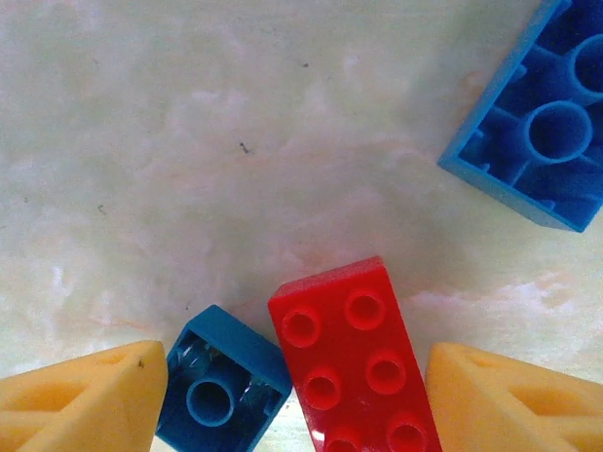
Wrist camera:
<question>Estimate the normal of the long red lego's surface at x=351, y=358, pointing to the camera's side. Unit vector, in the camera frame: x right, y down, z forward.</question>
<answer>(-0.11, 0.07, -0.99)</answer>
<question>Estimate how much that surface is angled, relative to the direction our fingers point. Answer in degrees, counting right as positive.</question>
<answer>-8</answer>
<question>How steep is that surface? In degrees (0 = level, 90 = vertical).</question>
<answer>1 deg</answer>
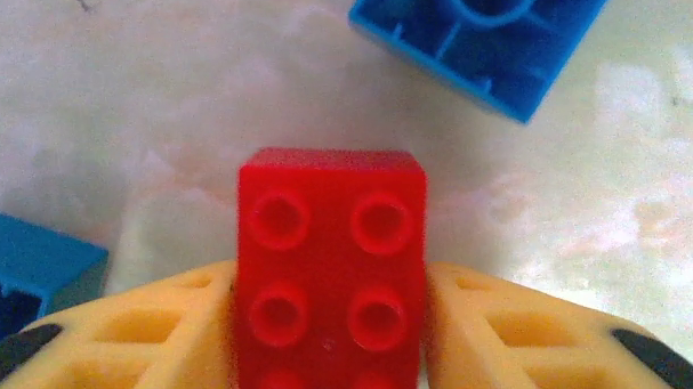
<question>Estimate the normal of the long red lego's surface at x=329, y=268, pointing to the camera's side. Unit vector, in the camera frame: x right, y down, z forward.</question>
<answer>(0.02, 0.28, -0.96)</answer>
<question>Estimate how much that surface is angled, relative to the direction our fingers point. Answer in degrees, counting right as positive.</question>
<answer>0</answer>
